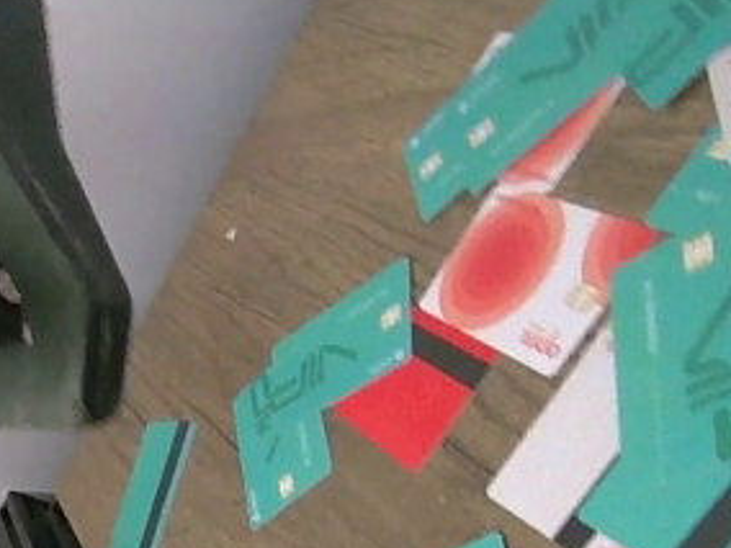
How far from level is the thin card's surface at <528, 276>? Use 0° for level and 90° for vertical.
0°
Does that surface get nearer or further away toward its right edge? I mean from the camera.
Nearer
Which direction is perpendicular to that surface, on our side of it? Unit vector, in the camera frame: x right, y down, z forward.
[-0.74, -0.39, -0.55]
